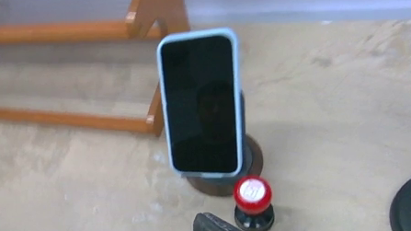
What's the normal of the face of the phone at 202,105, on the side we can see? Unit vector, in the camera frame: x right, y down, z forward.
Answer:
x=-0.16, y=0.33, z=-0.93
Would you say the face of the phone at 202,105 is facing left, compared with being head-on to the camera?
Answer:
Yes.
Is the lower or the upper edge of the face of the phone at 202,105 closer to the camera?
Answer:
Upper.
